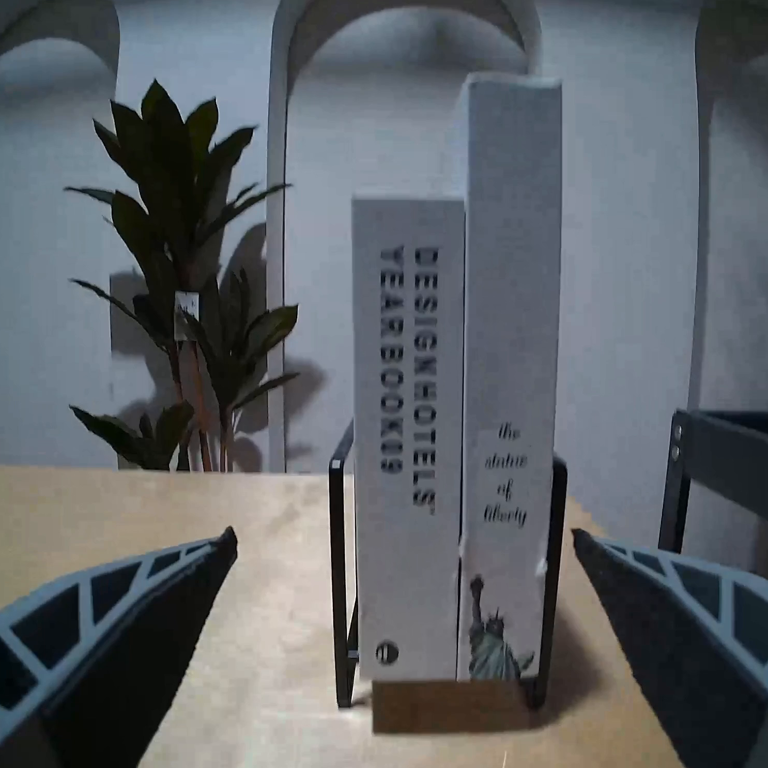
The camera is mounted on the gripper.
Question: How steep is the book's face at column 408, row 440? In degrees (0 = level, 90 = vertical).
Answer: 90°

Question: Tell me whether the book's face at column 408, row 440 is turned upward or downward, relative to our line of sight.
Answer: down

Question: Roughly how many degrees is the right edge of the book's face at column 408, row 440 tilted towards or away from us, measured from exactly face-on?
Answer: away by 3°

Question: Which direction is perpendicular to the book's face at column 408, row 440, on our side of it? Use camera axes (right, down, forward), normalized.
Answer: (0.00, 0.12, -0.99)

